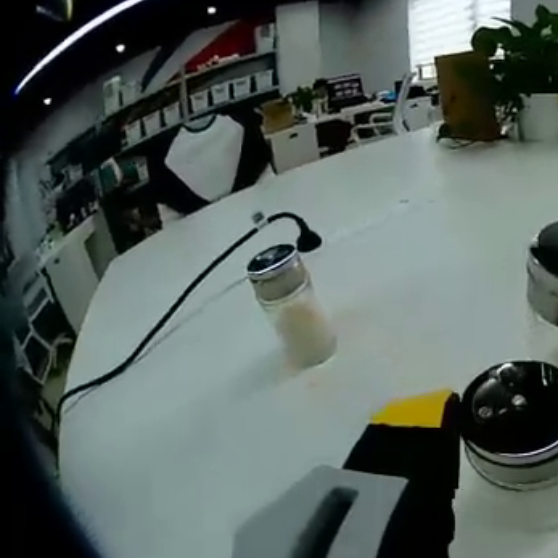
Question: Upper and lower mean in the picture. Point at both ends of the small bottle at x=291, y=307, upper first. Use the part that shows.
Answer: x=267, y=249 and x=320, y=363

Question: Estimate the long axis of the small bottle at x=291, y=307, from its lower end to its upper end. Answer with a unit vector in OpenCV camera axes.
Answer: (-0.37, -0.84, -0.40)

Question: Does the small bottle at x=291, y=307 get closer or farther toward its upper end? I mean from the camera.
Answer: Closer.

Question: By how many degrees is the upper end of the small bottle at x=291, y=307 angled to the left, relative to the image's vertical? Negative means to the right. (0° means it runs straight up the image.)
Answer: 25

